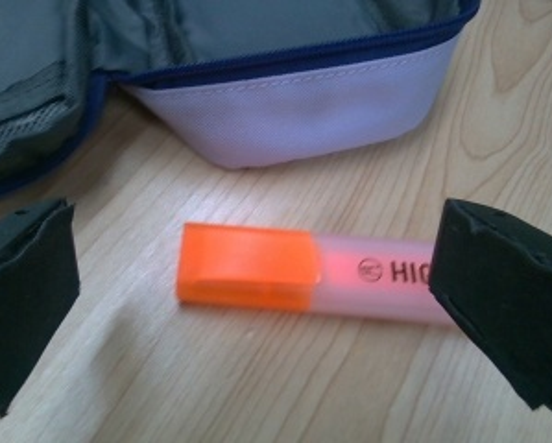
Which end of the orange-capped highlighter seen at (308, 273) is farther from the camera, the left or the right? The right end
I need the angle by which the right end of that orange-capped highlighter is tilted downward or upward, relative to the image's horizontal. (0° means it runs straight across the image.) 6 degrees downward
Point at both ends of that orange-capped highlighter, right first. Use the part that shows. (453, 288) and (179, 260)
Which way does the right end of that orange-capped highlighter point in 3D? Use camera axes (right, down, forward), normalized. (0.98, 0.10, 0.15)
